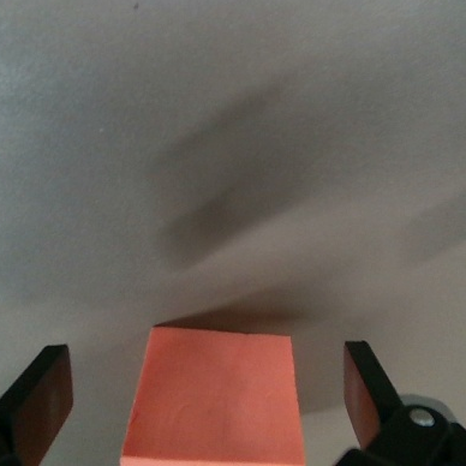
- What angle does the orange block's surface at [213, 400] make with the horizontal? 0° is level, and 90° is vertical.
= 89°.
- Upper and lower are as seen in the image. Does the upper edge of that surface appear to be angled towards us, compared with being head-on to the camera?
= No.
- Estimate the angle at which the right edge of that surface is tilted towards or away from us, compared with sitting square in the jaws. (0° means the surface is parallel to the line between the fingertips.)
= 5° away from us.
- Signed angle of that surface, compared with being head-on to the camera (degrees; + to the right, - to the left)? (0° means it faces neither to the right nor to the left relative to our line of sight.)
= 3
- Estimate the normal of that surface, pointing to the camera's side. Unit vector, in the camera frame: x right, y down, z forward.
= x=0.07, y=-0.83, z=-0.56
